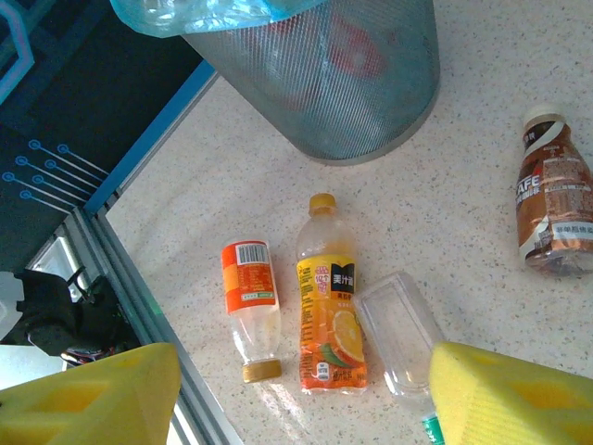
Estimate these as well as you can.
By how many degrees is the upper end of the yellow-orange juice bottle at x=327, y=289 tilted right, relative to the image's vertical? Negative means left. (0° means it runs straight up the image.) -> -4
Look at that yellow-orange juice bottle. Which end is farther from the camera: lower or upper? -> The upper end
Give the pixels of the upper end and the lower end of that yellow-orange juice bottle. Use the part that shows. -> x=320, y=194 and x=335, y=394
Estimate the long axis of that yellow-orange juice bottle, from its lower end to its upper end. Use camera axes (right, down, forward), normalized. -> [-0.03, -0.87, 0.49]
